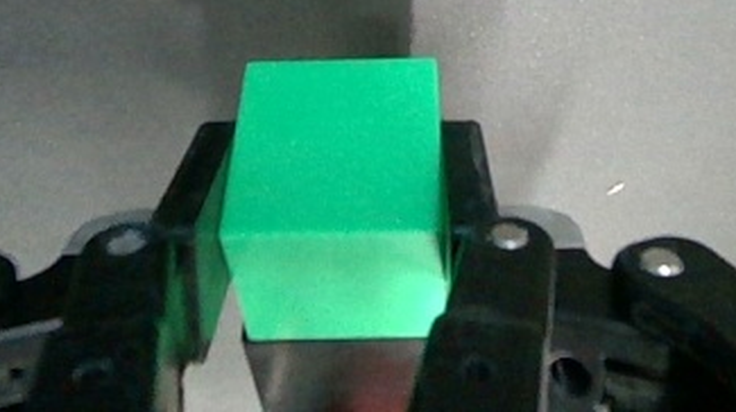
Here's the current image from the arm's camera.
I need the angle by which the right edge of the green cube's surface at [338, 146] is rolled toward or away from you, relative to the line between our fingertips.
2° away from me
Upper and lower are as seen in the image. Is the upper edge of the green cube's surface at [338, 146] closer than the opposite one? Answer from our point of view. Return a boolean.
false
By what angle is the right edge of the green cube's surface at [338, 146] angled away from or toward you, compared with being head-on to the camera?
2° toward me
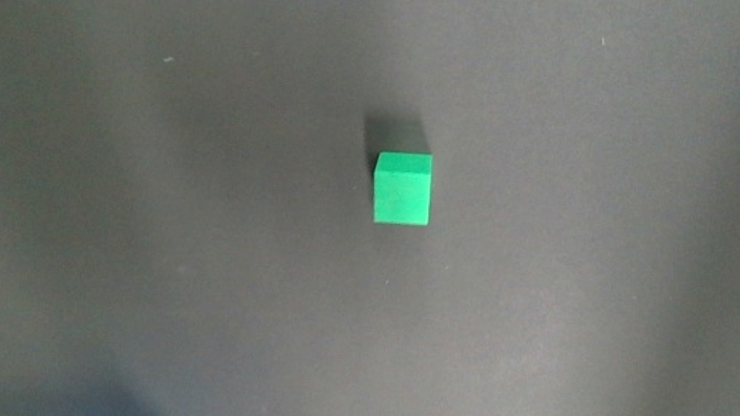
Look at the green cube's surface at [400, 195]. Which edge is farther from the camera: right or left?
the left edge
